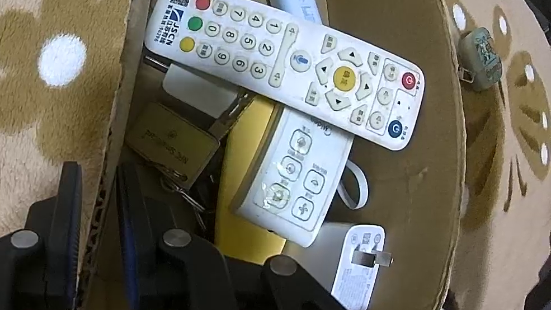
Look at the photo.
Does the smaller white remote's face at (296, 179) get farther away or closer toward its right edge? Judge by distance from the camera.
Farther away
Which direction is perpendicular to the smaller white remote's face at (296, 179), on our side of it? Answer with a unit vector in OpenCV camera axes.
[0.42, -0.04, -0.91]
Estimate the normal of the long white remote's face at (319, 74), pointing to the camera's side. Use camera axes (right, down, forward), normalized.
[-0.04, 0.07, -1.00]
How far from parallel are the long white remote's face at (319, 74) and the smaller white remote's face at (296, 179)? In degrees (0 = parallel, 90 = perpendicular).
28 degrees
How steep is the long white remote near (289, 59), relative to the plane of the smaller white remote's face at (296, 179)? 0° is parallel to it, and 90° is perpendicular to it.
20 degrees
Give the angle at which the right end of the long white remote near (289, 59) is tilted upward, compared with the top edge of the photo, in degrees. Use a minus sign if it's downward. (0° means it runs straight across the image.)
-23
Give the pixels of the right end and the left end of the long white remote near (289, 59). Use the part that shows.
(417, 119) and (152, 9)
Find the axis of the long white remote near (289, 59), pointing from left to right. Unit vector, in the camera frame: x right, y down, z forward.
[0.90, 0.43, 0.02]
